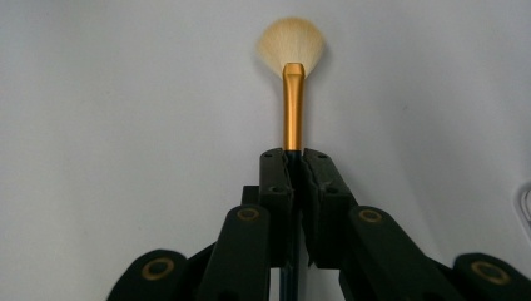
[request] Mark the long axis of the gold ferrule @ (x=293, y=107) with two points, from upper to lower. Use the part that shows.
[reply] (x=293, y=63) and (x=293, y=149)
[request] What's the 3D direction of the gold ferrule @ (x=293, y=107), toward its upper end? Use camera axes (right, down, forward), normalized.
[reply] (0.01, -1.00, 0.04)
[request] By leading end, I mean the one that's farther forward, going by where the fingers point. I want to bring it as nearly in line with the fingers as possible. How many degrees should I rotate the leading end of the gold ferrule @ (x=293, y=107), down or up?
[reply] Turn it 70 degrees down.
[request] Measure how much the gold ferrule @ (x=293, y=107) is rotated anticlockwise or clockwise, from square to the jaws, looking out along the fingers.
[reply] 0 degrees.
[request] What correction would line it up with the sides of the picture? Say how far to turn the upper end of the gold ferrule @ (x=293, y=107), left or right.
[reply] 0 degrees.
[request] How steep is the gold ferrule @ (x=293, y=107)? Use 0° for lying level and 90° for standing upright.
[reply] 7 degrees.
